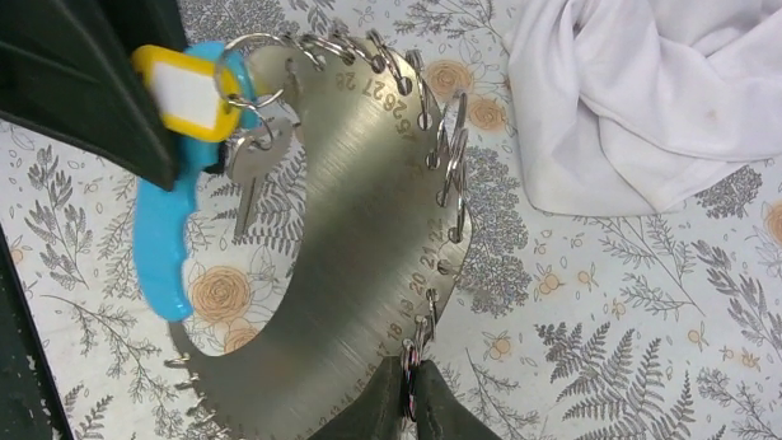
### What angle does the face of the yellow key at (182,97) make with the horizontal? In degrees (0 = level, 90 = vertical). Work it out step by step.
Normal (right, down, forward): (-0.53, 0.29, -0.79)
Up: (0.04, -0.42, -0.91)
Result: 55°.

